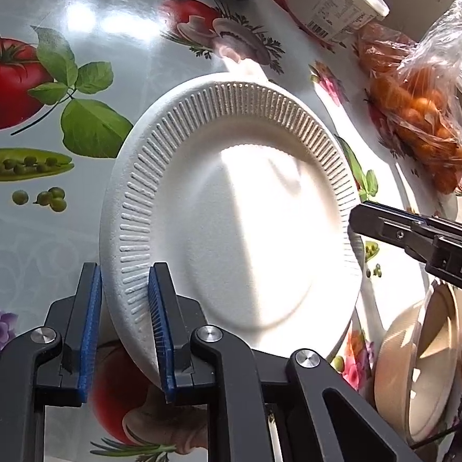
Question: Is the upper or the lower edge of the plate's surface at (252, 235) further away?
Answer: The upper edge

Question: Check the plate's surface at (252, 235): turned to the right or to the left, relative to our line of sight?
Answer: To the right

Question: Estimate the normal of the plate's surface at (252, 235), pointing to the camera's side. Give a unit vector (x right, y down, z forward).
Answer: [0.58, -0.12, -0.81]

